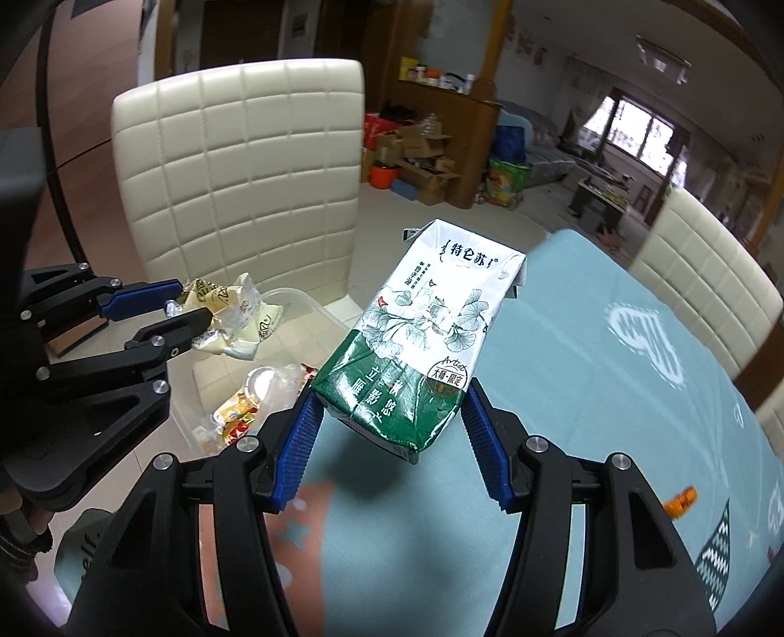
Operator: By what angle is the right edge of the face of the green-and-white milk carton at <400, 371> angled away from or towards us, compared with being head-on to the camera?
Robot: away from us by 5°
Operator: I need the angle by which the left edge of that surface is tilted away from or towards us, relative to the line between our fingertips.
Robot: towards us by 3°
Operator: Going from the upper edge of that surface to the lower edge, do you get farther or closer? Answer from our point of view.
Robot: closer
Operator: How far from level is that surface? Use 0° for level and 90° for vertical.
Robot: 11°
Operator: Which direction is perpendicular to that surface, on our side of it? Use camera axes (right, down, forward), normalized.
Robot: (0.05, -0.56, -0.83)
